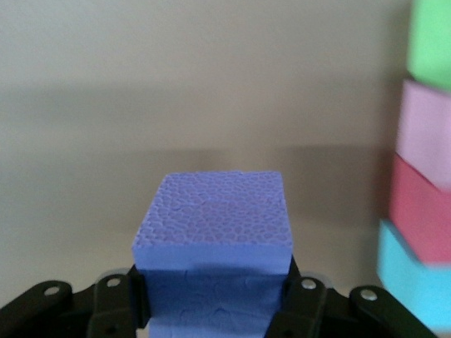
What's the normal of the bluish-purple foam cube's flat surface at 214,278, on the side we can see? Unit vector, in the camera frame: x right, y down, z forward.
(-0.06, 0.38, -0.92)
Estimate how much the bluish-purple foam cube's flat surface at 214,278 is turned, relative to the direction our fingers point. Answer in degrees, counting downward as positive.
13
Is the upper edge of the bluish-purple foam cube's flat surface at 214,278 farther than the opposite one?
nope
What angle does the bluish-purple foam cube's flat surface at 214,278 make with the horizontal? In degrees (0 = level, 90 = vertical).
1°
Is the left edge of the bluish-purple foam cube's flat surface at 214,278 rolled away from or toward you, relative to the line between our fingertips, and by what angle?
away from me by 1°
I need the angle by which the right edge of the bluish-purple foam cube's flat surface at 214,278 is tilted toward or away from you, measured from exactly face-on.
toward me by 7°
